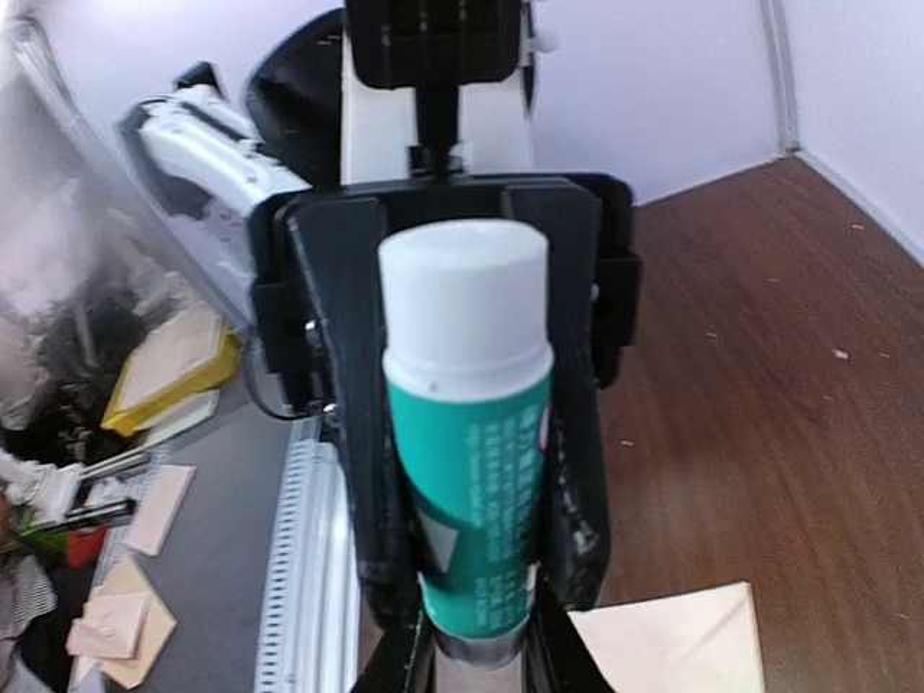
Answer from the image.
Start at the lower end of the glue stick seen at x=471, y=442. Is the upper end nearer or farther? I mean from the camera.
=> nearer
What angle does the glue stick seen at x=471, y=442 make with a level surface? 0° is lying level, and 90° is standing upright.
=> 61°
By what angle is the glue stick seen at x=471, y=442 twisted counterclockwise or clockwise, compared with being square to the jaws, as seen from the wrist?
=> 2° counterclockwise
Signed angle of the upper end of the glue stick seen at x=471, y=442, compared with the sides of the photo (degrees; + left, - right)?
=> 4
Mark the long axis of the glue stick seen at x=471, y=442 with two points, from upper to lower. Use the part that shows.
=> x=457, y=220 and x=485, y=663
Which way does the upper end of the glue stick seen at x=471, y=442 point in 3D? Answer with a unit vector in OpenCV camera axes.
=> x=-0.06, y=-0.92, z=-0.39
